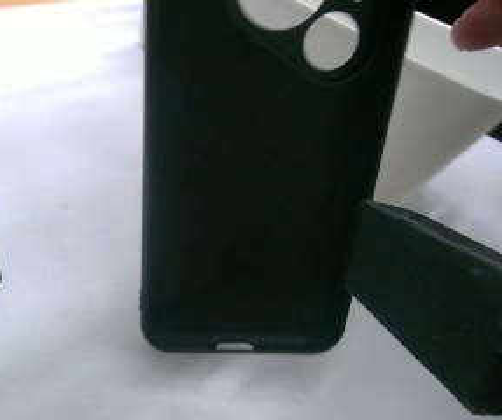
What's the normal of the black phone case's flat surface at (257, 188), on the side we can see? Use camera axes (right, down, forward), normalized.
[0.25, 0.34, -0.90]

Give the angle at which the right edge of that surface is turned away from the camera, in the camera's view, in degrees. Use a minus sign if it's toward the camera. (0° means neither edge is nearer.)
17

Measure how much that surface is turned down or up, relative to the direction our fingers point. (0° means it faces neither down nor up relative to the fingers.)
3° down.

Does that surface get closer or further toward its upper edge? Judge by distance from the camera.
Closer.

